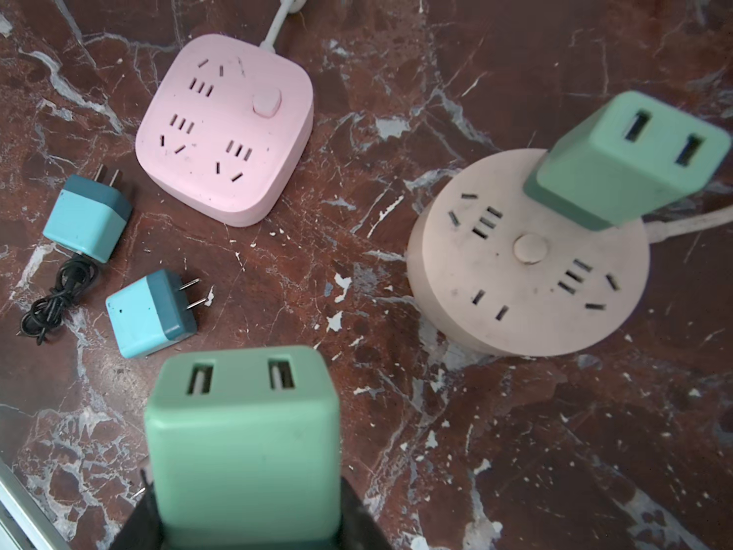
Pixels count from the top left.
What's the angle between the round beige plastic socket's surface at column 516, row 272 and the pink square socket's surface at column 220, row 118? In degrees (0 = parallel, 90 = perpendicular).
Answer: 0 deg
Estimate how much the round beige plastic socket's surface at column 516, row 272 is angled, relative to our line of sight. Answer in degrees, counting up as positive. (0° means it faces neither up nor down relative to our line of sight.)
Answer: 12
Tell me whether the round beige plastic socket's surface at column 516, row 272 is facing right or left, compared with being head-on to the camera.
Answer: right
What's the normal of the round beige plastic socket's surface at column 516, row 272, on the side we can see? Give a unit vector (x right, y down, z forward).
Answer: [0.16, -0.18, -0.97]
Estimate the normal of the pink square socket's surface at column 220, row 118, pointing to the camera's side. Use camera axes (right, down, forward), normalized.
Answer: [0.16, -0.19, -0.97]
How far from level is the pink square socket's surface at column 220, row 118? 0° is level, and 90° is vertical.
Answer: 0 deg
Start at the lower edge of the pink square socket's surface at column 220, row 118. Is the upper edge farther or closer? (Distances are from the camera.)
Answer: farther
